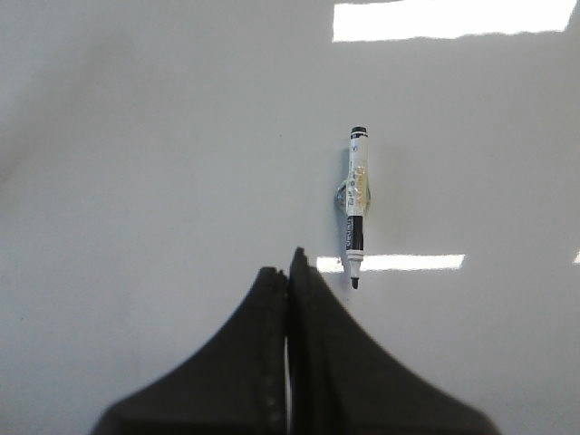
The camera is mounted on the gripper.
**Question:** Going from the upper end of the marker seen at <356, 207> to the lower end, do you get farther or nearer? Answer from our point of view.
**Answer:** nearer

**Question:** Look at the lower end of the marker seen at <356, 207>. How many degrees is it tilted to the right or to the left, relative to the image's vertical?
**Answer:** 2 degrees left

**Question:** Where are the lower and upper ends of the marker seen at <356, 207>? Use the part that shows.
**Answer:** <353, 288> and <359, 127>

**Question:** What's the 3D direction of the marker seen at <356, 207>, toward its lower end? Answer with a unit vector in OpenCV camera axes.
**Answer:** [-0.07, 0.97, -0.23]

